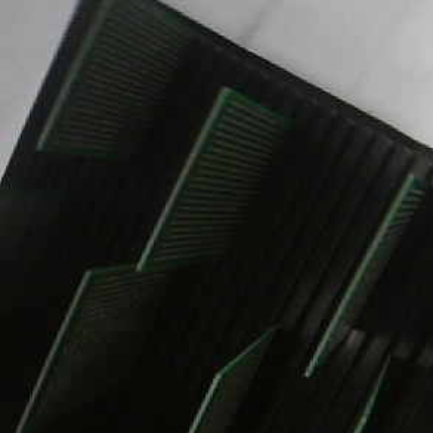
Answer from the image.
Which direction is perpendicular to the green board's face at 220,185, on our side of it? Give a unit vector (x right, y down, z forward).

[0.82, 0.46, -0.33]

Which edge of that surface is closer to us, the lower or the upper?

The upper edge.

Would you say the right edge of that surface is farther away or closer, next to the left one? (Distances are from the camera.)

Farther away.

